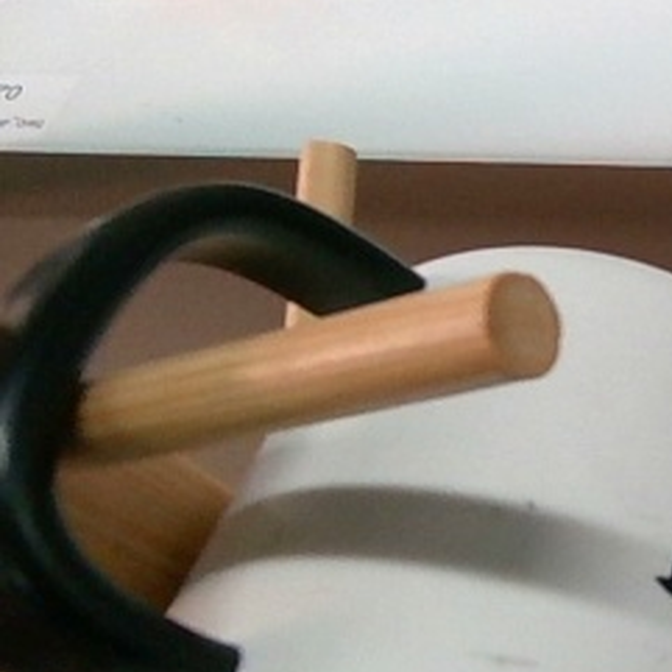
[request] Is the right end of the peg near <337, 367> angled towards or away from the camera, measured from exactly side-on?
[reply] towards the camera
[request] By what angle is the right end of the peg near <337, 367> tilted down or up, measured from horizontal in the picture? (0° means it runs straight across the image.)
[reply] 13 degrees up
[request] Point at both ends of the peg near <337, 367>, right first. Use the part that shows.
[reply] <558, 315> and <71, 430>
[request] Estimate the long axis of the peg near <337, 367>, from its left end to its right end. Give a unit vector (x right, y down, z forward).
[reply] [0.62, -0.17, -0.77]
